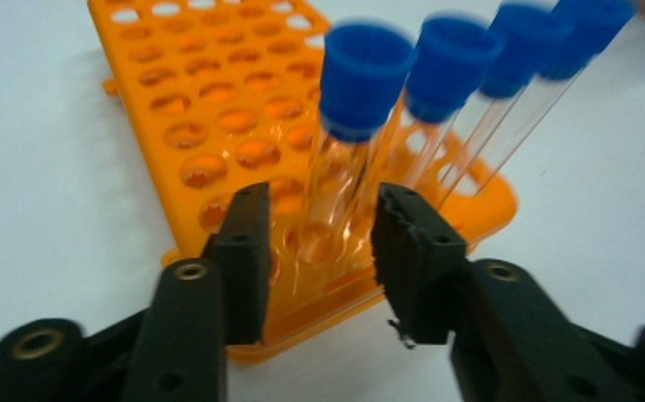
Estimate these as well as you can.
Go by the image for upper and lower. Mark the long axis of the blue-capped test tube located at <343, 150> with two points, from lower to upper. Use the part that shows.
<316, 265> and <372, 23>
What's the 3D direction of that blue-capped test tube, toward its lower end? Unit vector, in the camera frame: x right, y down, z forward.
[-0.10, 0.53, 0.84]
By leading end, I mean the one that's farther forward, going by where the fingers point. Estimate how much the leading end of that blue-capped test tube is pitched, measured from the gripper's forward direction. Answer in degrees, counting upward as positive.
-49
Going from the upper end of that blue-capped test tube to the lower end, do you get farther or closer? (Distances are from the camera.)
farther
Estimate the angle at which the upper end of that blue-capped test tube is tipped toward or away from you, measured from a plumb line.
toward me by 5 deg
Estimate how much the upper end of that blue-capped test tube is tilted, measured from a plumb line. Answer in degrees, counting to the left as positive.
0
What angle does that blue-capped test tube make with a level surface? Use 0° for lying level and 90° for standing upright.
85 deg
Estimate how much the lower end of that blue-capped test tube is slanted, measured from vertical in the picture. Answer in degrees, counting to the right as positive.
-13
